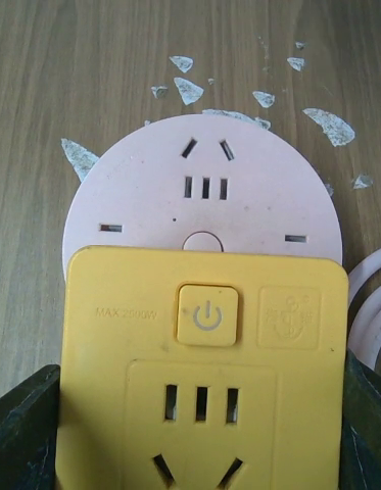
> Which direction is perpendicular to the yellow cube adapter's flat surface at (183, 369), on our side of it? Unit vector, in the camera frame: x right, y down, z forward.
x=-0.01, y=-0.07, z=-1.00
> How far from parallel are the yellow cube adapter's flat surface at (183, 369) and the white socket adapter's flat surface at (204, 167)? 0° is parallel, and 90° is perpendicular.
2°
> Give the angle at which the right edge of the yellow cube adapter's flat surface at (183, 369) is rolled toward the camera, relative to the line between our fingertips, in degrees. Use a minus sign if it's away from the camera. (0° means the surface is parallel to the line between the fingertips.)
-1
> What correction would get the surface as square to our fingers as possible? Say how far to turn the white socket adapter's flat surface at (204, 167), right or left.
0°
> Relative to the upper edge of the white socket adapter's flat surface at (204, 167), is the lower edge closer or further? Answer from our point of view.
closer
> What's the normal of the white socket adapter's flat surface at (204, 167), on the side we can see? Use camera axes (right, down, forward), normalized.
x=-0.02, y=-0.10, z=-0.99
